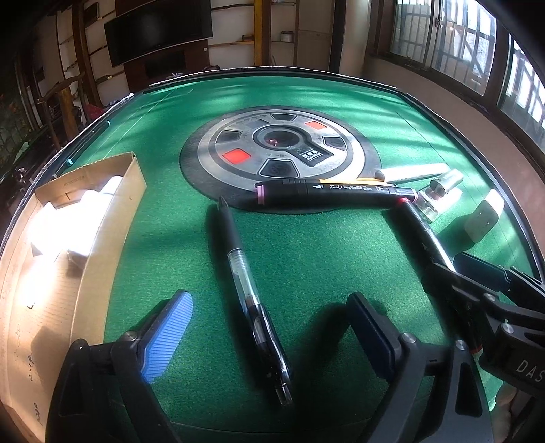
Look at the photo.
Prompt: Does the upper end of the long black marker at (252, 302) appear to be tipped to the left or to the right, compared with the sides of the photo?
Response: Left

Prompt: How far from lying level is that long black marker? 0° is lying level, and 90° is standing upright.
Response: 1 deg

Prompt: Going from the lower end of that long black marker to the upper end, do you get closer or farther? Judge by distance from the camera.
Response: Farther

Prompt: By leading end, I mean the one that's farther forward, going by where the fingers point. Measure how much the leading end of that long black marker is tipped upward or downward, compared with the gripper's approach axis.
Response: 38 deg up

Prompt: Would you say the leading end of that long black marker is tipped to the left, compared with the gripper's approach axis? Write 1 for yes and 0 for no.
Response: 1

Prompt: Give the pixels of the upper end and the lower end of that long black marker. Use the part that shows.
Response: (219, 197) and (291, 403)

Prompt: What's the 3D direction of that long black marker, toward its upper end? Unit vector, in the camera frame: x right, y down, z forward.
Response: (-0.35, -0.72, 0.60)

